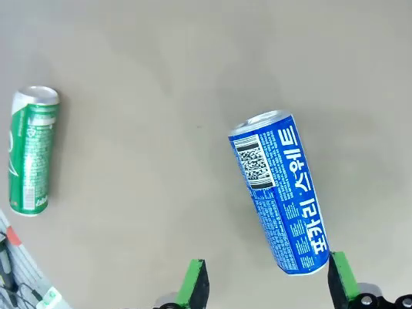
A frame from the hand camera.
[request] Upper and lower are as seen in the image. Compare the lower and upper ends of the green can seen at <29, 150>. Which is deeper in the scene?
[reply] lower
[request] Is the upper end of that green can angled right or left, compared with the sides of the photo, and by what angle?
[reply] 3 deg right
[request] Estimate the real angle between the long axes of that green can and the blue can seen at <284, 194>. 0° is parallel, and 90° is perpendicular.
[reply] 37 deg
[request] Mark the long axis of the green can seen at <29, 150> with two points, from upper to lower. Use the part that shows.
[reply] <37, 85> and <29, 216>
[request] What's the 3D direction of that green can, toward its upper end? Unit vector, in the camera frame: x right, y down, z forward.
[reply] [0.26, -0.94, -0.24]
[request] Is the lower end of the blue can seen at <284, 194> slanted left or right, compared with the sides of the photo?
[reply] right
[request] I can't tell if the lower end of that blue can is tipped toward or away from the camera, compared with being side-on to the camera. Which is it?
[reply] away
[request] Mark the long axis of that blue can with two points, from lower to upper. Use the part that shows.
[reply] <309, 274> and <257, 115>
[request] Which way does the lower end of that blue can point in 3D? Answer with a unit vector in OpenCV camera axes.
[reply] [0.36, 0.92, 0.13]
